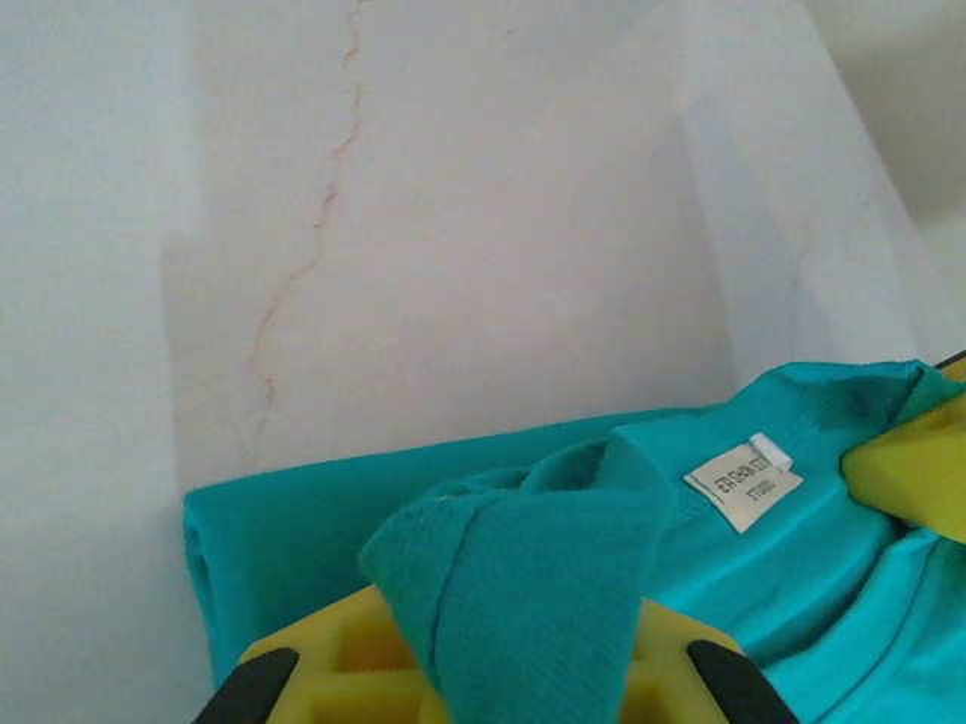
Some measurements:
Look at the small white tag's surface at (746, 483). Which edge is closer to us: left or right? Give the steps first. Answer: Normal (right, down, forward): [0.45, -0.52, -0.73]
Result: the left edge
